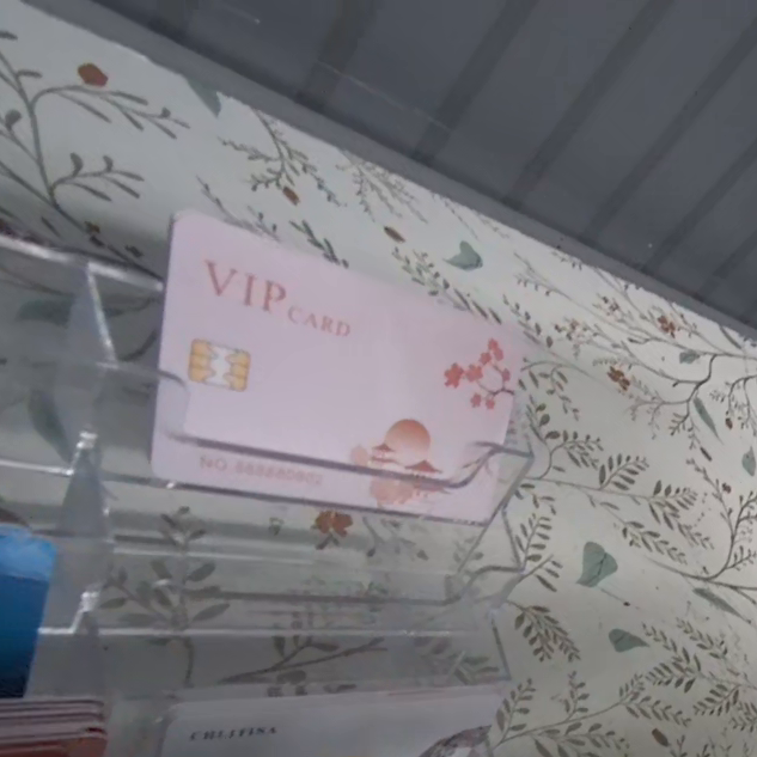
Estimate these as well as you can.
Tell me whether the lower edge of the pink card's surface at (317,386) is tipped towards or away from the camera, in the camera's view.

away

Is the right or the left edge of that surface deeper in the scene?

the right edge

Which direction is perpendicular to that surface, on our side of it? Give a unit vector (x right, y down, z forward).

[0.38, 0.19, -0.90]

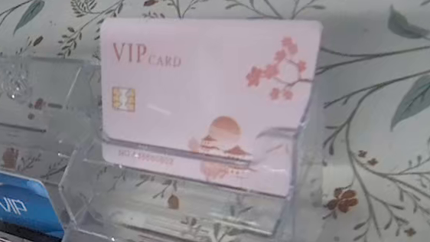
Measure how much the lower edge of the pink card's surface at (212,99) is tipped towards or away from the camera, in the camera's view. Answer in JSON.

{"direction": "away", "degrees": 12}

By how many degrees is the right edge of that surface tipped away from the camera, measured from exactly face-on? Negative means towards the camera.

-24

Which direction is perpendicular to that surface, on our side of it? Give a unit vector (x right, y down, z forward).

[-0.40, 0.22, -0.89]

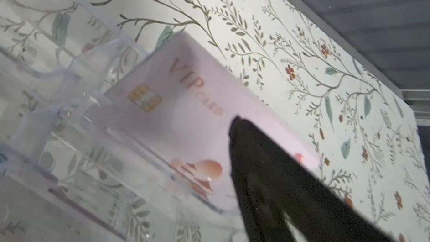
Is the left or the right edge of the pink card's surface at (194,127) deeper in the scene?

the right edge

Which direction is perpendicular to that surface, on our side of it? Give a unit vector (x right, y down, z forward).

[0.30, 0.68, -0.67]

